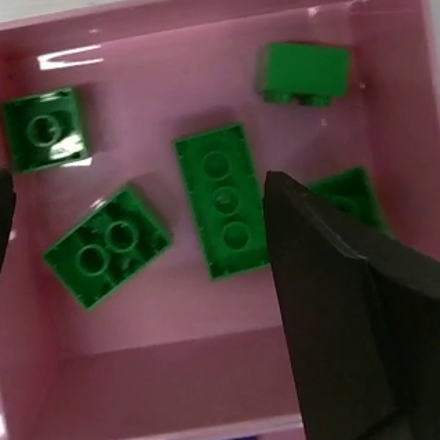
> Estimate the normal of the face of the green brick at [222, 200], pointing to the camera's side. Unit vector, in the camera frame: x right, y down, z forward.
x=0.09, y=0.01, z=-1.00
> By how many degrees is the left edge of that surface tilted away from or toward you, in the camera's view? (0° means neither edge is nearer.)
6 deg toward me
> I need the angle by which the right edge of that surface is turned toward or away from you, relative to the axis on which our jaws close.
1 deg toward me
